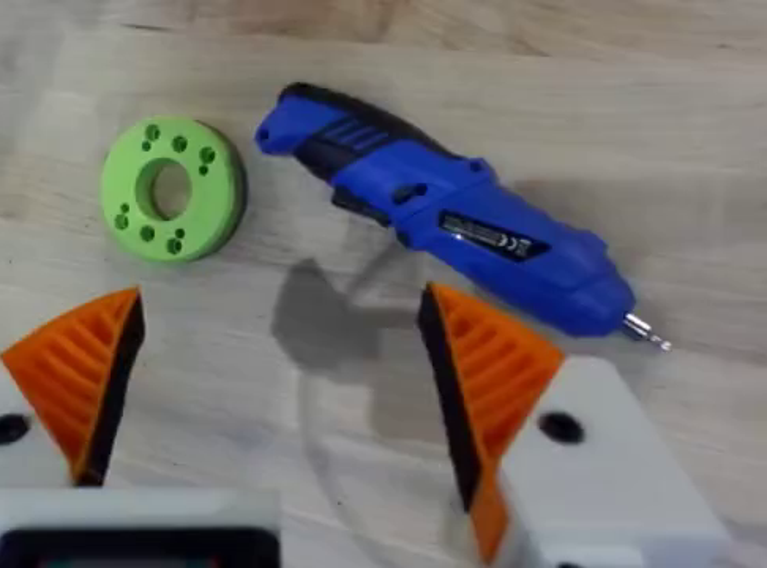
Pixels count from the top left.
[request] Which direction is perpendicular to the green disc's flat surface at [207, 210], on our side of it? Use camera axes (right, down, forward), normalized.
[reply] x=-0.10, y=0.07, z=-0.99
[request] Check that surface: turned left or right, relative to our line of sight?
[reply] left
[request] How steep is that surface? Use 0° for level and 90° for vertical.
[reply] 0°
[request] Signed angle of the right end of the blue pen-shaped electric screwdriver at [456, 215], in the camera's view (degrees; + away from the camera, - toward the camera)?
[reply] -2
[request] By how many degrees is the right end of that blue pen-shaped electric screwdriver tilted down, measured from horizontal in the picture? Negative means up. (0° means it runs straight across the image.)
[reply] 32
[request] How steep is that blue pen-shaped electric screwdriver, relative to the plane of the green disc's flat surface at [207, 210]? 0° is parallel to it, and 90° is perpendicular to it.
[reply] 1°
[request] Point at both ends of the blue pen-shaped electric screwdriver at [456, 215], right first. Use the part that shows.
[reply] [668, 349] and [274, 99]
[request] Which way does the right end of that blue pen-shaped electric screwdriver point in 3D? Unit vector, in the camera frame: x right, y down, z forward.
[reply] x=0.82, y=0.57, z=-0.06
